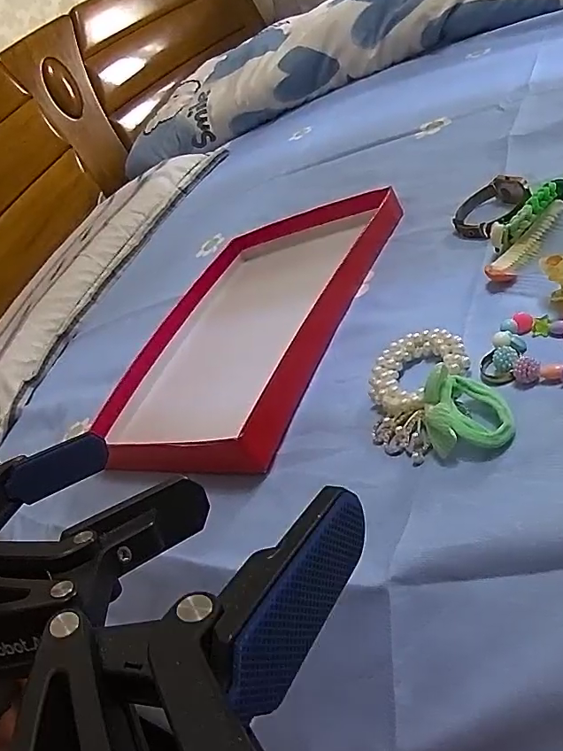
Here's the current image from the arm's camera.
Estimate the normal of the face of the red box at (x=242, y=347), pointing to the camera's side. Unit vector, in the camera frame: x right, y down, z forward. [-0.54, -0.68, -0.50]
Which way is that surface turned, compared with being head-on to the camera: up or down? up
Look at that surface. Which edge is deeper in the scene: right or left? the left edge
